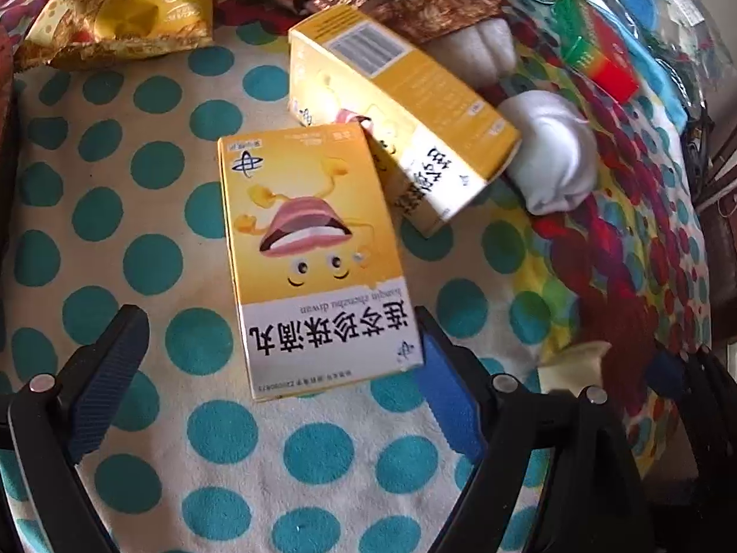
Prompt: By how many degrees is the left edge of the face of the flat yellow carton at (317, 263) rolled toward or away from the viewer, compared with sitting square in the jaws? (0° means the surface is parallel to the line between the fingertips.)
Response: 0°

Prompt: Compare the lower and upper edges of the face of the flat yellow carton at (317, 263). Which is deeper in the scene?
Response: upper

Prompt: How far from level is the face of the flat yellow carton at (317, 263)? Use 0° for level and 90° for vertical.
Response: 3°

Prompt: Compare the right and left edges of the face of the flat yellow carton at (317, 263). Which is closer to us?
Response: left

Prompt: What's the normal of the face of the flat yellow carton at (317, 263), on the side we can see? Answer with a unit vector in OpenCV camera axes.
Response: x=0.27, y=-0.19, z=-0.94

